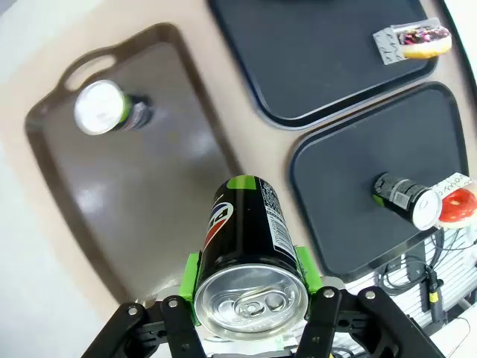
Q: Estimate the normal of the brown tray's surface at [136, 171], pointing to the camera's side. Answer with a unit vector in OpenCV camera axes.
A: (0.03, 0.24, -0.97)
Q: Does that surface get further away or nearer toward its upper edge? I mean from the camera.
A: Nearer.
